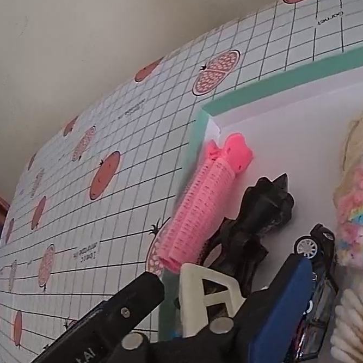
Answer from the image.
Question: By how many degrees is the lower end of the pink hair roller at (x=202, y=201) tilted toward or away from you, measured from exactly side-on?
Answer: 33° toward me

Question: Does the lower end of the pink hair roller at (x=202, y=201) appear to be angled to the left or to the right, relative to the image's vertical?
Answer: To the left

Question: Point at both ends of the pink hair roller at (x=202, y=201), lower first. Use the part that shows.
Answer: (x=170, y=271) and (x=240, y=133)

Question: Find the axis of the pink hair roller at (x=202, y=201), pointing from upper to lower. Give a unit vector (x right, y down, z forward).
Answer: [-0.46, 0.71, -0.53]

